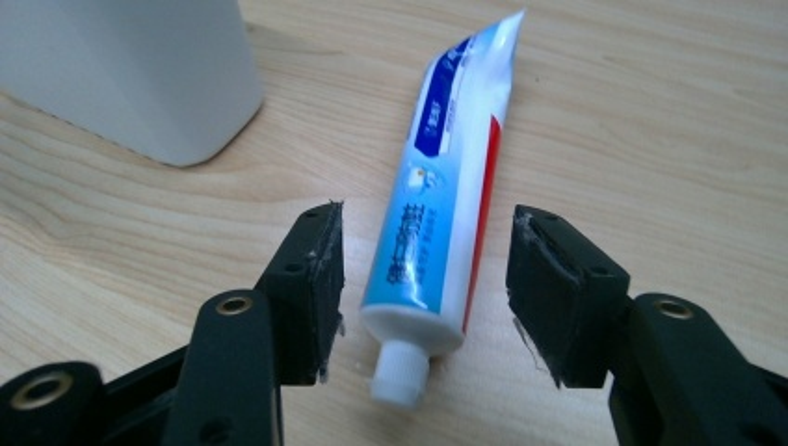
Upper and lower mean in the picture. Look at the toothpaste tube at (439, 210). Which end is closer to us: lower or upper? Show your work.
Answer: Ends: upper (485, 5); lower (394, 404)
Axis, lower to upper (right, down, forward): (0.24, -0.84, 0.49)
Result: the lower end
